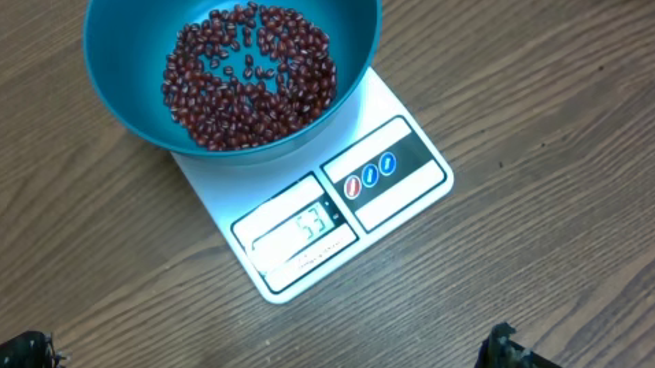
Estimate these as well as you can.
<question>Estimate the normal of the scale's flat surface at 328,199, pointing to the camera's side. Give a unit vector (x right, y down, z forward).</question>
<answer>x=0.08, y=-0.21, z=-0.97</answer>
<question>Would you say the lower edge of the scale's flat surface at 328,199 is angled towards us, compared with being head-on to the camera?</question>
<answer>Yes</answer>
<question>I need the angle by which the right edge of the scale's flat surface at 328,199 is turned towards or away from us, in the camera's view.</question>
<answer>Away from us by 5 degrees</answer>
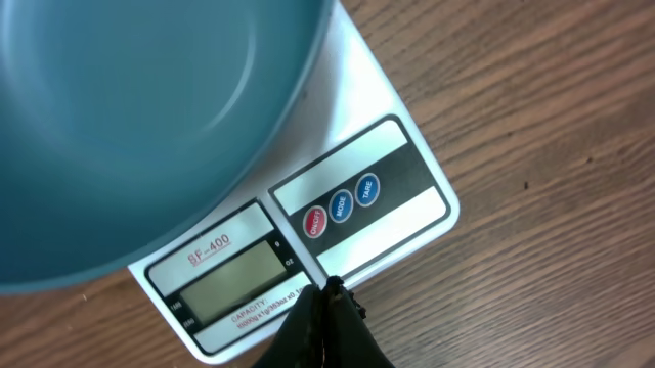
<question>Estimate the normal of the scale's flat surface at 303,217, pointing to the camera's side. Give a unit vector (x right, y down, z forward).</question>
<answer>x=0.00, y=0.13, z=-0.99</answer>
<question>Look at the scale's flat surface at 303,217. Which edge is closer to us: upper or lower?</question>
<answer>The upper edge</answer>
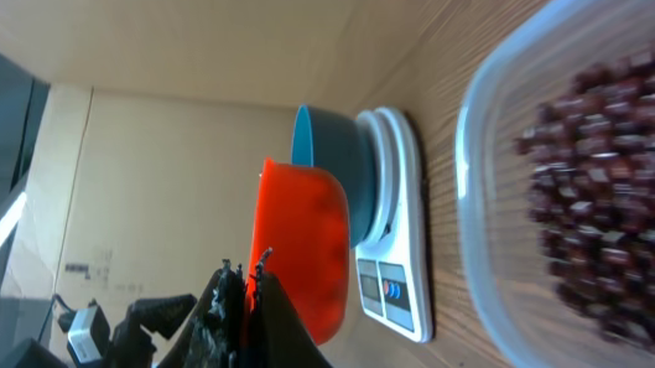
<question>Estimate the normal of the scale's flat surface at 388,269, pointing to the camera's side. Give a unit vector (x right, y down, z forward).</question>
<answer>x=-0.97, y=0.04, z=-0.24</answer>
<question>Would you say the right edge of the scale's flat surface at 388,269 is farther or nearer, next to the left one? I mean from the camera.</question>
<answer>Nearer</answer>
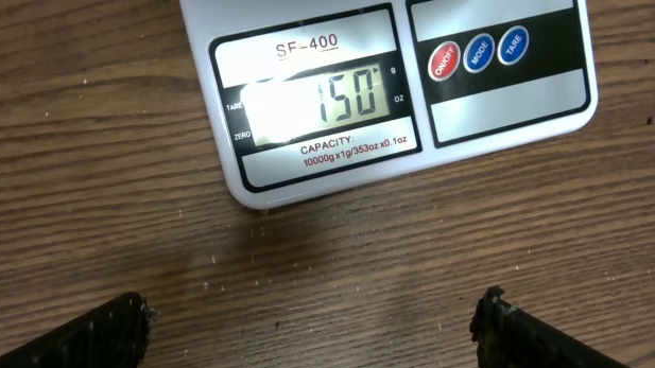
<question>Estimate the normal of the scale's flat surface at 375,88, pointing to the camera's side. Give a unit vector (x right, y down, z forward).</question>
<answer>x=0.14, y=0.05, z=-0.99</answer>
